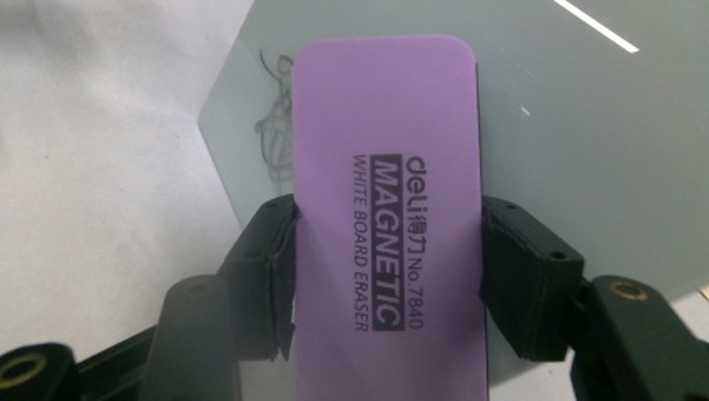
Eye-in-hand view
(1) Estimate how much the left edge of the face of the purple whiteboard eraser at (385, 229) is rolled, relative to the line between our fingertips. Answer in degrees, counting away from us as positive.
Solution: 5
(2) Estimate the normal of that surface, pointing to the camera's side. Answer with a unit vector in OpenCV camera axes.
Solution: x=-0.08, y=-0.05, z=-1.00
